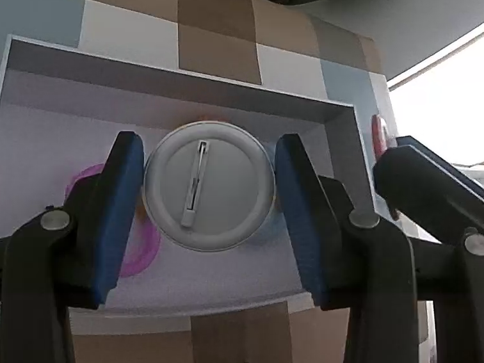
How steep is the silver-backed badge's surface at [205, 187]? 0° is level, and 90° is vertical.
31°
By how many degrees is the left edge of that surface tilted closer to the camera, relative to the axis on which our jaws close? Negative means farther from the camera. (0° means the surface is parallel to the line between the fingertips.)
-1
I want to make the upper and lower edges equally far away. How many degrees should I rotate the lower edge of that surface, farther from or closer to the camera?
turn it 4° farther from the camera
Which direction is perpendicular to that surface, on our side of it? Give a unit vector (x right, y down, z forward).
(0.09, -0.08, -0.99)
